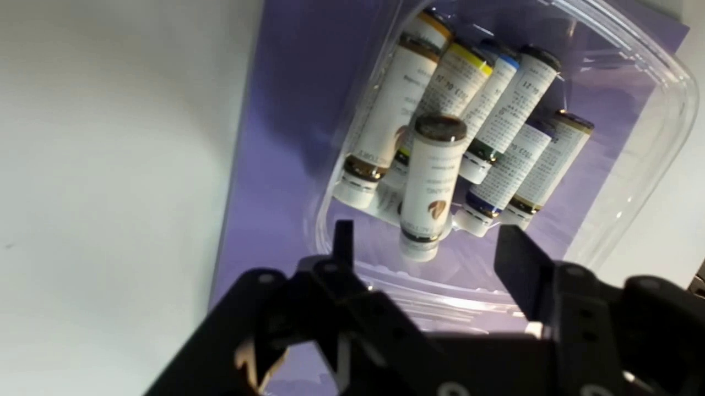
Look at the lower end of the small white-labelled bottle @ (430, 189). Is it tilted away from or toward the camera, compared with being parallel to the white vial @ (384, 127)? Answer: Away
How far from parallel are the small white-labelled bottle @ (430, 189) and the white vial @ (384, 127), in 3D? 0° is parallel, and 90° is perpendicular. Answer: 23 degrees
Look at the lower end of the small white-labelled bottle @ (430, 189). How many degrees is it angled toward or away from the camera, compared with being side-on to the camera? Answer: 33 degrees away
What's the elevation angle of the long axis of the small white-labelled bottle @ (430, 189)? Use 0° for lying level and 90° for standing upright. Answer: 8 degrees
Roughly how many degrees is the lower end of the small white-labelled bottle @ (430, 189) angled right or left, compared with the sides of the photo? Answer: 11 degrees left
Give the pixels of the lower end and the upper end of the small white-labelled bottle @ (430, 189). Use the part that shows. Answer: (417, 261) and (444, 115)
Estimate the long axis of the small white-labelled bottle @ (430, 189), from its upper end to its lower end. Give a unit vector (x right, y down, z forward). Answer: x=-0.05, y=0.83, z=0.56
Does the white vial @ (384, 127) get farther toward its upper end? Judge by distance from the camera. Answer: Nope
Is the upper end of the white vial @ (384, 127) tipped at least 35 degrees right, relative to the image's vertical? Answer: Nope
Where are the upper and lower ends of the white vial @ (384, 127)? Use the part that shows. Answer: (423, 42) and (348, 204)
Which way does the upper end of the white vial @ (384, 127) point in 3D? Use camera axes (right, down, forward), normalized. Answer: x=0.39, y=-0.85, z=-0.35
